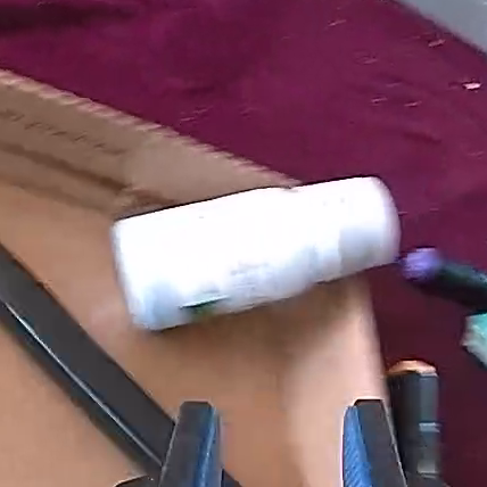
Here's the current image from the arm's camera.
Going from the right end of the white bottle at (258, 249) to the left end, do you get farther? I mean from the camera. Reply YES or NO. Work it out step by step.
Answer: Ends: left (120, 285); right (396, 212)
Axis, right to left (right, down, forward): [-0.95, 0.25, -0.21]
Result: NO
